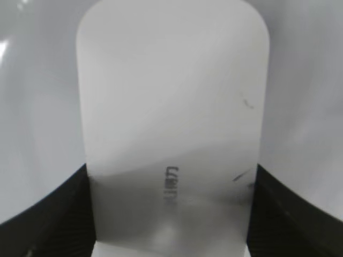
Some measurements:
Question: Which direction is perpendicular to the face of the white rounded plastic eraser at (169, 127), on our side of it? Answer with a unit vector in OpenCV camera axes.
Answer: [-0.04, 0.27, -0.96]

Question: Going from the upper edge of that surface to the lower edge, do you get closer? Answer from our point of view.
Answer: No

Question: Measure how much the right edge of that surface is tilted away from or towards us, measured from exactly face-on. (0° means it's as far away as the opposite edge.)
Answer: Towards us by 3 degrees

